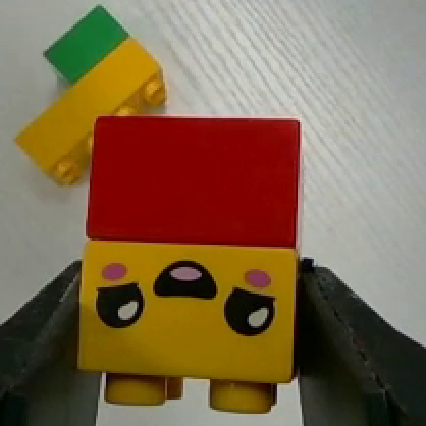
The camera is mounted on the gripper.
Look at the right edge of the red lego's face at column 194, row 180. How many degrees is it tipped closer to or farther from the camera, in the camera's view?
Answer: closer by 7°
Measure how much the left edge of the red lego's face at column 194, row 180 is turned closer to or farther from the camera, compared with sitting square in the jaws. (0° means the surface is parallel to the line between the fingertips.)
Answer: farther by 5°
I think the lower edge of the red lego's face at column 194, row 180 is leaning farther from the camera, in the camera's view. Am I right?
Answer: no
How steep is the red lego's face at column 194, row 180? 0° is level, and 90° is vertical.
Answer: 5°
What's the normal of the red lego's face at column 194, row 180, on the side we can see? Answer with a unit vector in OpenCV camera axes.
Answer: [-0.09, -0.14, -0.99]
